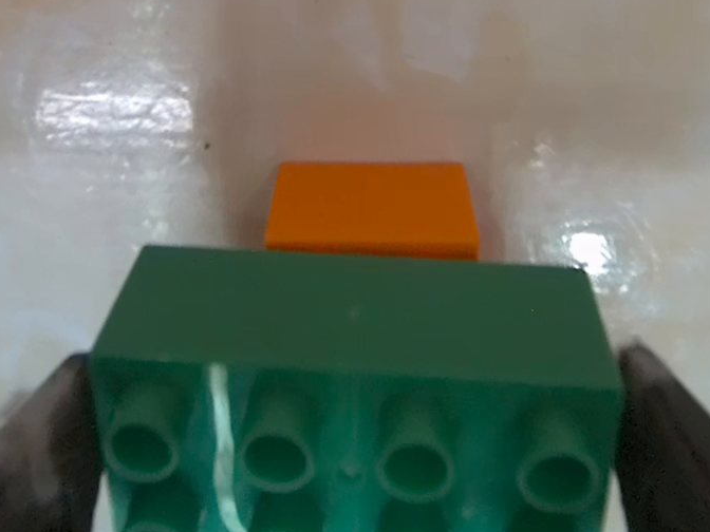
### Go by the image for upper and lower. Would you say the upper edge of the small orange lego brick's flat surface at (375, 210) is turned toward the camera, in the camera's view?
Nope.

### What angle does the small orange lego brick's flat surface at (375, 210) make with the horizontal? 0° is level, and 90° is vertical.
85 deg.

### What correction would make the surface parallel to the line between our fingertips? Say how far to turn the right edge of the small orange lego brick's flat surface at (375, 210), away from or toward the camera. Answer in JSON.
{"turn": "toward", "degrees": 1}

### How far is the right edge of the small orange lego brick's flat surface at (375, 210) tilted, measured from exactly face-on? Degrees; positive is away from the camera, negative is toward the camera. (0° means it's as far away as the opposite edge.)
4

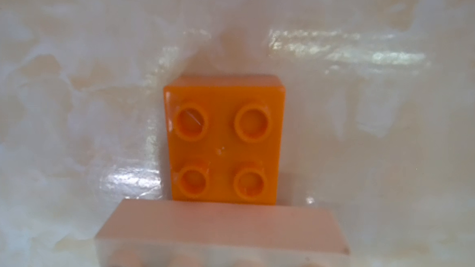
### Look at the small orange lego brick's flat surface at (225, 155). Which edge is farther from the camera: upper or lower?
Lower.

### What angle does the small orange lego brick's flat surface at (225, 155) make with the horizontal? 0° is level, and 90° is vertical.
3 deg.

